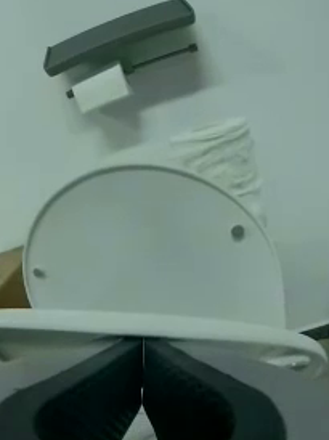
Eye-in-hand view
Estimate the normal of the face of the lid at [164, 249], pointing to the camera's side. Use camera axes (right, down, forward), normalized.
(-0.11, 0.31, -0.94)
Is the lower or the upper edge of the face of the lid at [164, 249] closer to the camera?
the upper edge
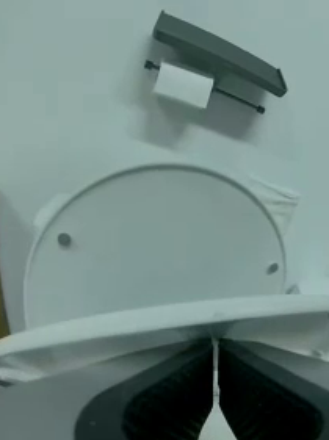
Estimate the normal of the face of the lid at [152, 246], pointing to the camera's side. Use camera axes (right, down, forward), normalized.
(0.15, 0.27, -0.95)
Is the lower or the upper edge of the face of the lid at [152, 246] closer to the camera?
the upper edge
